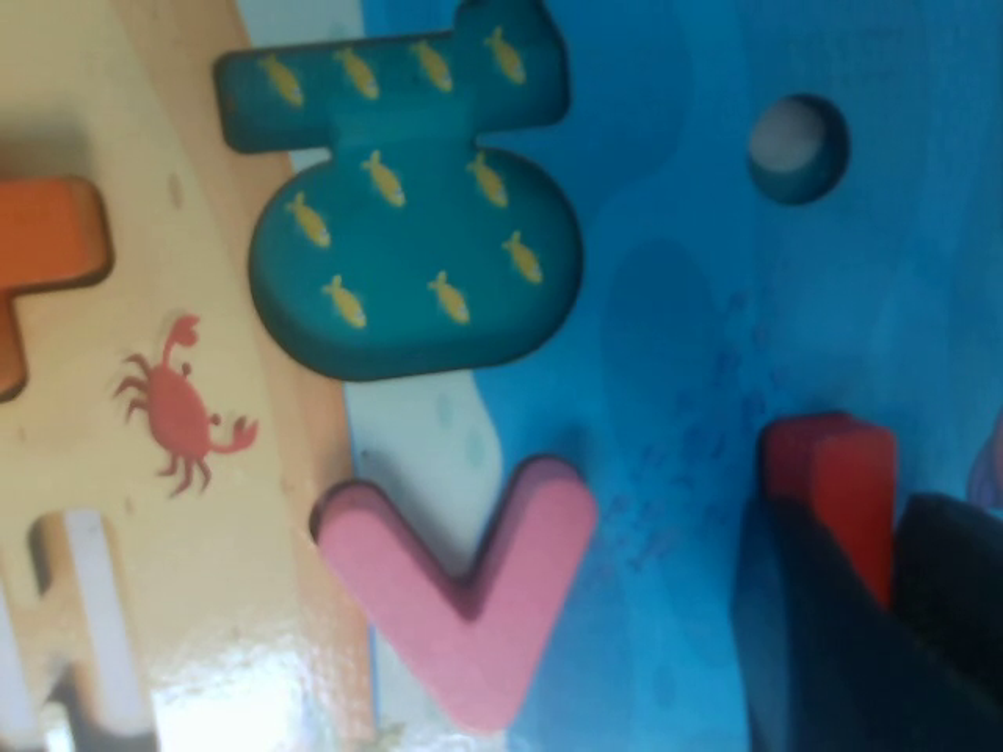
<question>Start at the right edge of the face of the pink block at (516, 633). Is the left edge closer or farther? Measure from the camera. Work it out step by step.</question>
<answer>Normal (right, down, forward): [0.15, 0.17, -0.97]
Result: Closer</answer>
